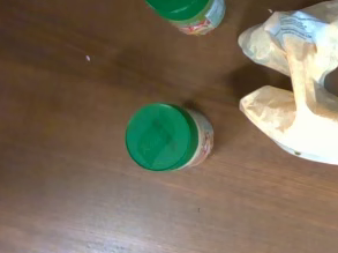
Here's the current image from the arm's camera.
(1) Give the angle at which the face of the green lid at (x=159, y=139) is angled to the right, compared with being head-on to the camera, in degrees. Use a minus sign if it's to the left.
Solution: -22
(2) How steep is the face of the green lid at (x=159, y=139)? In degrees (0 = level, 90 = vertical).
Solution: 3°
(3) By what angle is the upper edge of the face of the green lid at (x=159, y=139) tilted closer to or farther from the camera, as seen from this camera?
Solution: Farther by 1°
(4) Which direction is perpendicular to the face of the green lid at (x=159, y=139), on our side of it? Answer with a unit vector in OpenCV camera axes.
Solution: [-0.35, -0.05, -0.94]
